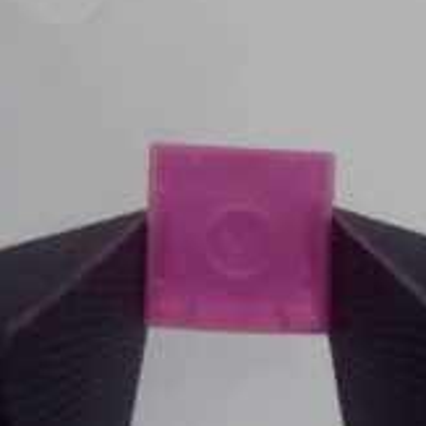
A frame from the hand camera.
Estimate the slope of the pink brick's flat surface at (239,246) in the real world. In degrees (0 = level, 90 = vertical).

16°.

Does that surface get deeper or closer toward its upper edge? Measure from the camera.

Closer.

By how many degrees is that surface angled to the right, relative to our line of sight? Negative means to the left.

0

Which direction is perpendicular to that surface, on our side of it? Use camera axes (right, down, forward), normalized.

[-0.04, 0.09, -1.00]

